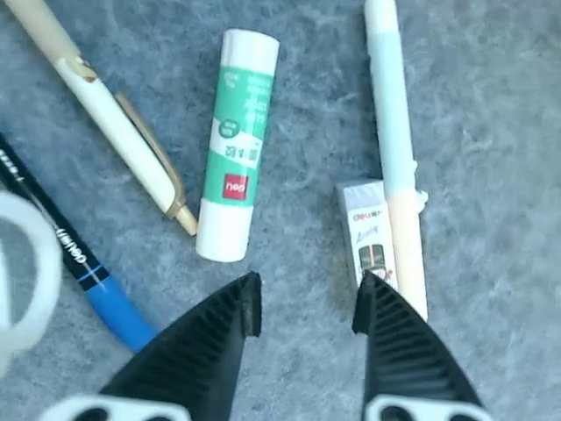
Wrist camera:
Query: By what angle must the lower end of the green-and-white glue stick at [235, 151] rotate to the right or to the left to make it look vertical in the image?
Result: turn it 8 deg right
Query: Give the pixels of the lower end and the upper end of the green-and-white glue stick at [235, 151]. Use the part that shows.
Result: [220, 261] and [252, 31]
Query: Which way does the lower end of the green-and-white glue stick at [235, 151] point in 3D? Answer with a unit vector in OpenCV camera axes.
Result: x=-0.17, y=0.96, z=0.22
